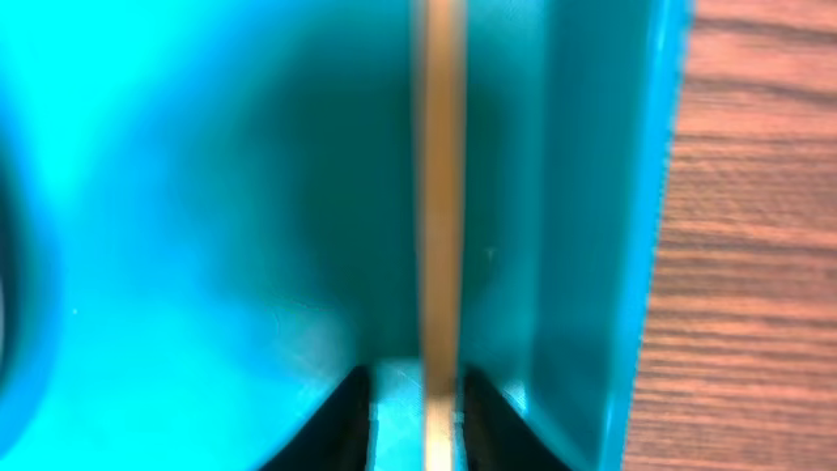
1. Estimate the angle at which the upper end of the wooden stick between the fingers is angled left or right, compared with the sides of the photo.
0 degrees
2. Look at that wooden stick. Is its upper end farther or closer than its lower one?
Closer
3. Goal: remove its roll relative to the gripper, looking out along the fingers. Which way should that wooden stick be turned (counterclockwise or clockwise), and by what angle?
Turn it 1 degree clockwise
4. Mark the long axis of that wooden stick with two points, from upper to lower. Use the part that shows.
[443, 0] and [439, 470]
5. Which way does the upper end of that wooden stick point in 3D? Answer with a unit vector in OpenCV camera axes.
(-0.01, -0.95, -0.30)
